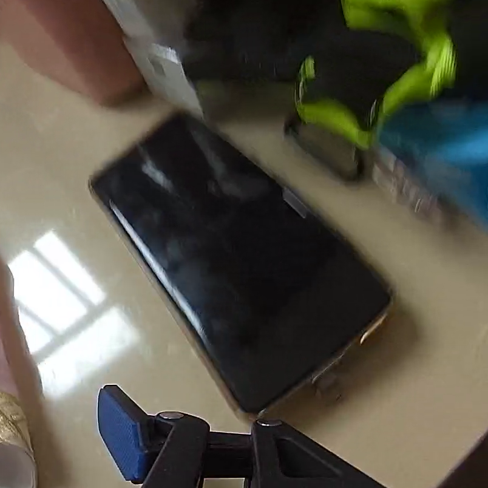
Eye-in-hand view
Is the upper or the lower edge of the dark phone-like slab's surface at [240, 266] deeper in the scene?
upper

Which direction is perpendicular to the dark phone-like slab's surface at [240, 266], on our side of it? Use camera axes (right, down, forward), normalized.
(-0.23, -0.53, -0.82)

